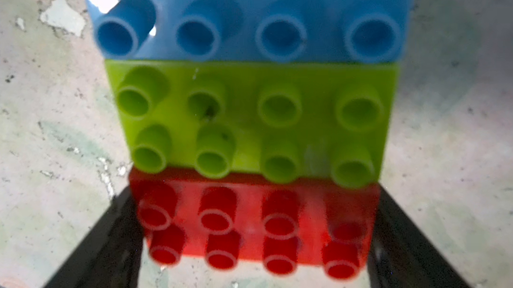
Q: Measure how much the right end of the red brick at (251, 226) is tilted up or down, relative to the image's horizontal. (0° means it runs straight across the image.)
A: 6 degrees down.
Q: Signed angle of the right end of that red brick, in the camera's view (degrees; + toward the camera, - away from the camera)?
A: 1
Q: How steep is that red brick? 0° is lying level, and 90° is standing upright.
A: 4 degrees.
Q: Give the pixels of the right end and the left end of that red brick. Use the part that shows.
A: (386, 239) and (121, 213)
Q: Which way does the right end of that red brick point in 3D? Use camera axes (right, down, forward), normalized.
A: (1.00, 0.06, -0.01)
